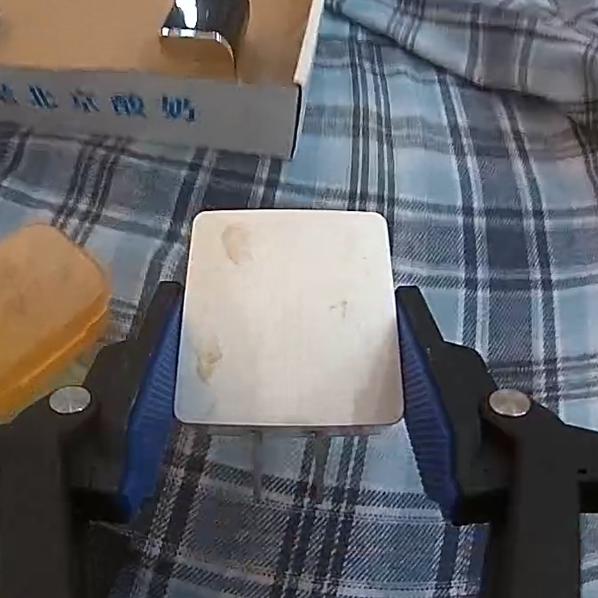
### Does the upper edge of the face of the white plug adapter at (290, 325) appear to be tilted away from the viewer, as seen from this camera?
Yes.

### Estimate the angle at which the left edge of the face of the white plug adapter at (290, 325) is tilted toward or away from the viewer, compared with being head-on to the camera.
0°.

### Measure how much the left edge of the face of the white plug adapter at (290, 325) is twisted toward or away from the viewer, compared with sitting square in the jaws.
Away from the viewer by 1°.

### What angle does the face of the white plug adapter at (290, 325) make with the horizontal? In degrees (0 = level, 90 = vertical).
7°.

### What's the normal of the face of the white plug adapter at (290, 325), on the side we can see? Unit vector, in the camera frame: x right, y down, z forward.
(0.01, -0.33, -0.94)

